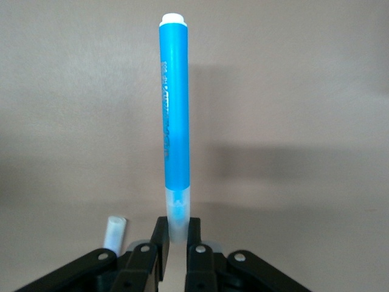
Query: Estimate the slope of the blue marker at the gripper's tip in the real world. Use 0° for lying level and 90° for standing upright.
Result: 5 degrees
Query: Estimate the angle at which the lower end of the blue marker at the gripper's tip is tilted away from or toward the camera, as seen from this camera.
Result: away by 12 degrees
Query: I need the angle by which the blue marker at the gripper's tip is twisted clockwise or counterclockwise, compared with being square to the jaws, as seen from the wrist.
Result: 0 degrees
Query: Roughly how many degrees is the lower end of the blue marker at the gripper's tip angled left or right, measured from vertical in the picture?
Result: right by 2 degrees
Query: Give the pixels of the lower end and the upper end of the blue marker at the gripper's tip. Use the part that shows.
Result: (179, 242) and (171, 13)
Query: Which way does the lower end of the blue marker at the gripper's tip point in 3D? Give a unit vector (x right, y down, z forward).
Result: [0.02, 0.97, 0.23]
